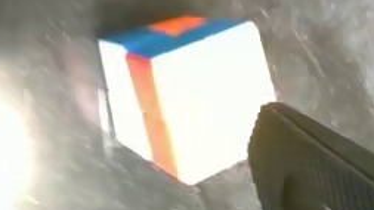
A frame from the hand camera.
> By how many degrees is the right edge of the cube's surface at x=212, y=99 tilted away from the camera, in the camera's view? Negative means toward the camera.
36
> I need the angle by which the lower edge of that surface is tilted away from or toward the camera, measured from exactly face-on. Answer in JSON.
{"direction": "away", "degrees": 12}
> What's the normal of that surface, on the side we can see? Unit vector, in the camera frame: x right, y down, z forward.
x=0.54, y=0.19, z=-0.82
